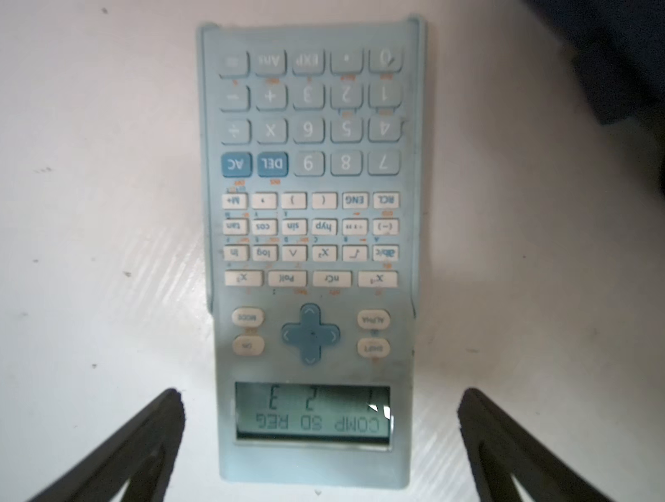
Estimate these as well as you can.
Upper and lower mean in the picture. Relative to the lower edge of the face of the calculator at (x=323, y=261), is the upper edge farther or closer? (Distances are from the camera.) closer
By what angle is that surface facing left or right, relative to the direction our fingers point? 3° left
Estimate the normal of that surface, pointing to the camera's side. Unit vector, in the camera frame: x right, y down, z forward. x=0.02, y=0.12, z=-0.99
